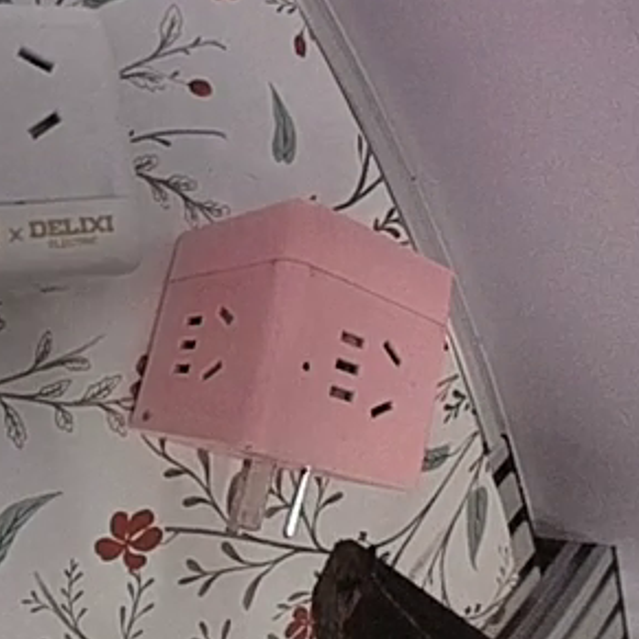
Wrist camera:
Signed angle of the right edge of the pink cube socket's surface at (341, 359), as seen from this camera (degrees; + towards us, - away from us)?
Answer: -43
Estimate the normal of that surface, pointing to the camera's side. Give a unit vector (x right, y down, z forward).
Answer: (0.65, -0.06, -0.75)
